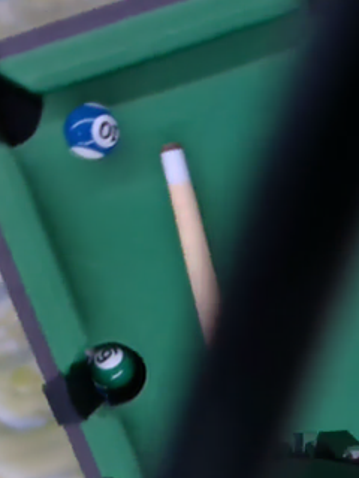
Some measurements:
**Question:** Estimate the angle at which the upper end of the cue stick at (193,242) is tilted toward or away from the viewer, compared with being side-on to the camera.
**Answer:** Toward the viewer by 2°

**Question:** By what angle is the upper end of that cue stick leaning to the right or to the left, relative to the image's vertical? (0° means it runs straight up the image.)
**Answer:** To the left by 13°

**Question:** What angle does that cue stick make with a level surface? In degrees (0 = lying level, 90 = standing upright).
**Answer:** 3°

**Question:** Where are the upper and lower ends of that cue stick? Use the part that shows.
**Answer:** (171,143) and (215,339)

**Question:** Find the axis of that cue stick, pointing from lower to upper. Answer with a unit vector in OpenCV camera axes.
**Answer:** x=-0.21, y=-0.98, z=-0.03

